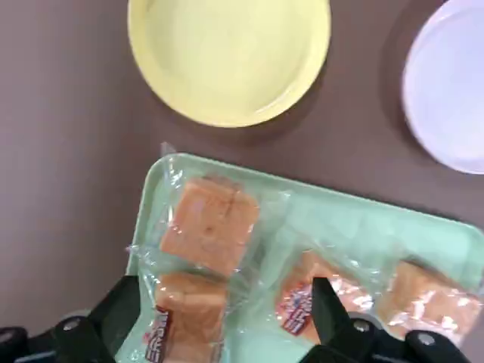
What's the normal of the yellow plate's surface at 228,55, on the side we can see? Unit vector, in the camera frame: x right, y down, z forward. x=0.05, y=0.12, z=-0.99
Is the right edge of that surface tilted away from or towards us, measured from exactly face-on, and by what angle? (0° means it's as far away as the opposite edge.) 0°
